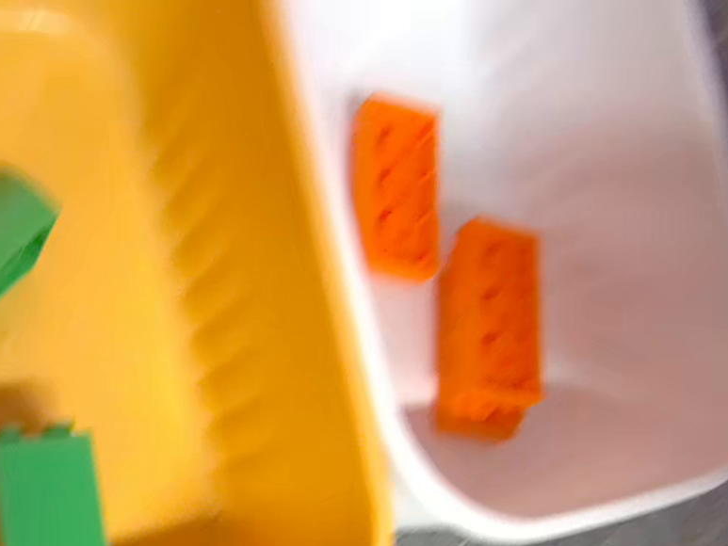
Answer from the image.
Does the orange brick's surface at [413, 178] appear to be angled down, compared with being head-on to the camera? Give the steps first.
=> Normal (right, down, forward): x=0.57, y=-0.35, z=-0.74
Result: no
